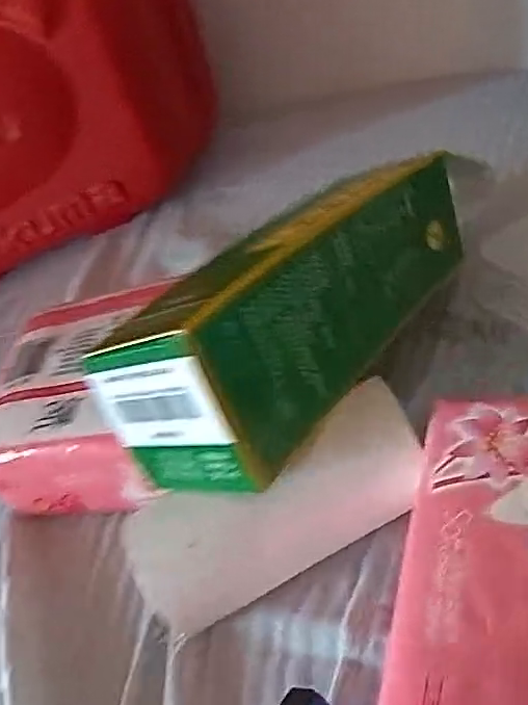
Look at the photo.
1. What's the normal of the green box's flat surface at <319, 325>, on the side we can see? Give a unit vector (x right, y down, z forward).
(0.72, -0.06, -0.70)
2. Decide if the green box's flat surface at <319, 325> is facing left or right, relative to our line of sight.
right
